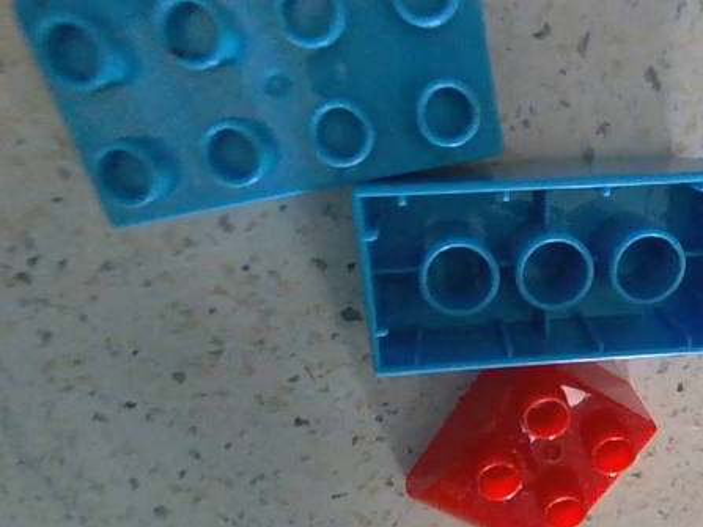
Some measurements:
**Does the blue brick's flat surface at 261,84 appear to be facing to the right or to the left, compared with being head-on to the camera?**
left

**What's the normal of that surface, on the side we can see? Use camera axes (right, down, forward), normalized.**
x=-0.13, y=0.30, z=-0.95

